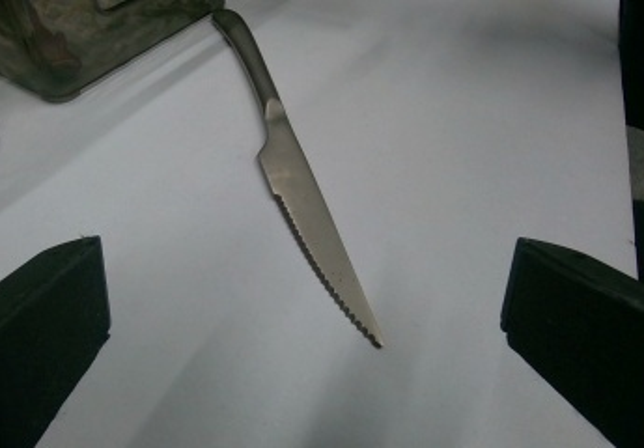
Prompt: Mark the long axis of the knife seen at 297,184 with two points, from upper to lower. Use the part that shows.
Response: 228,5 and 363,353

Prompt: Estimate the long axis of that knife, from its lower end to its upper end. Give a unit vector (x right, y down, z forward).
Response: (-0.31, -0.78, 0.53)

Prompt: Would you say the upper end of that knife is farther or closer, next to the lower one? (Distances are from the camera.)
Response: Farther

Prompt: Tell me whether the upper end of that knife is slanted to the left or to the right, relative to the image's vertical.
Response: To the left

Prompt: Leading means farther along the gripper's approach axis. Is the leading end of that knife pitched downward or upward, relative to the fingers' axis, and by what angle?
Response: 37 deg upward

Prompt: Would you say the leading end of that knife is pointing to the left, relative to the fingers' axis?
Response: Yes

